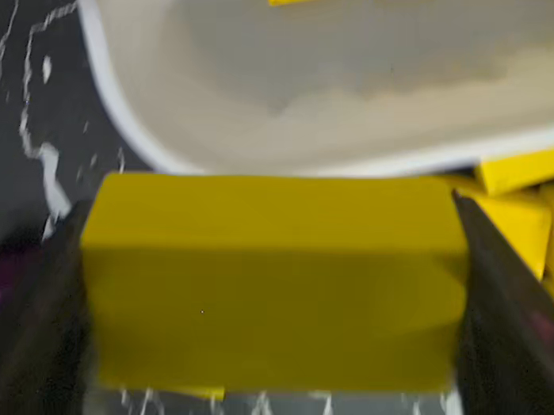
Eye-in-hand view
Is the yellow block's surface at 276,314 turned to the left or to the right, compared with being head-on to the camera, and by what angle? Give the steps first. Normal (right, down, forward): x=0.01, y=0.63, z=-0.78
Result: To the right by 1°.
